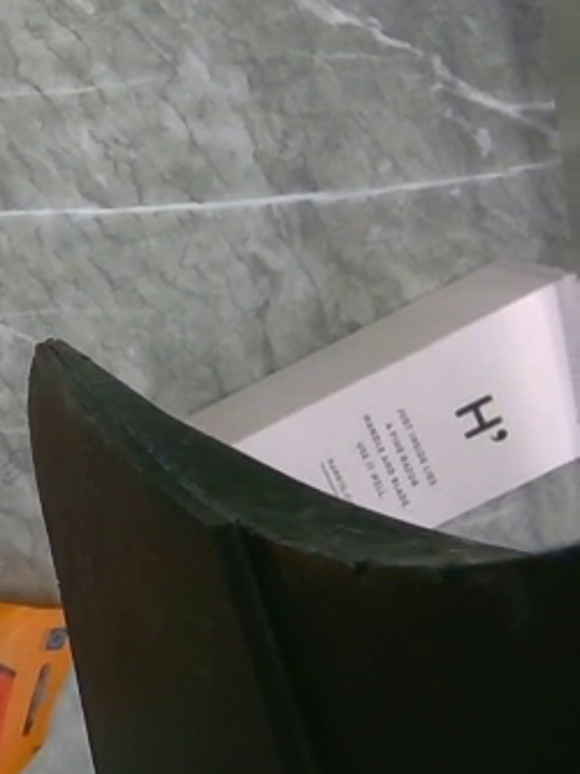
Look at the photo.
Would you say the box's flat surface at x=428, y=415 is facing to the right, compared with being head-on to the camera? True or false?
True

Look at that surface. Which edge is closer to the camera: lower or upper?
The upper edge

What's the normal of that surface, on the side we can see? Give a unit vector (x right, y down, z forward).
[0.43, 0.26, -0.86]

